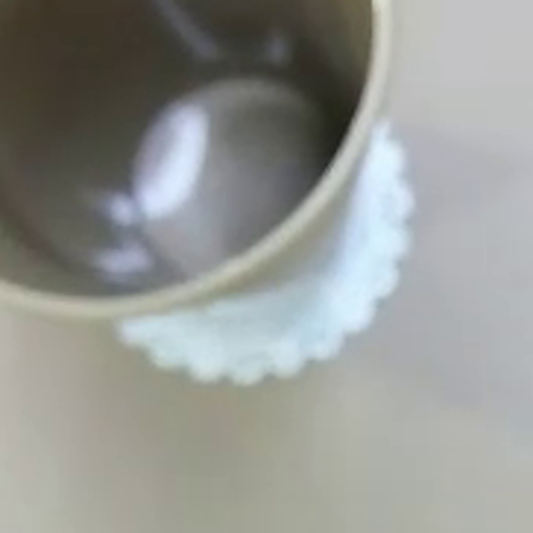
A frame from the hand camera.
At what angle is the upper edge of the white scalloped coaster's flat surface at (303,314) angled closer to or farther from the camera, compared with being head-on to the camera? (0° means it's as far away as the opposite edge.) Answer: 1 degree farther from the camera
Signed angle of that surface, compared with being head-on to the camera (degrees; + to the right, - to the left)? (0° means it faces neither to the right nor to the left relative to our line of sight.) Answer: -3
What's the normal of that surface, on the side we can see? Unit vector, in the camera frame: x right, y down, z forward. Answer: (-0.09, -0.07, -0.99)
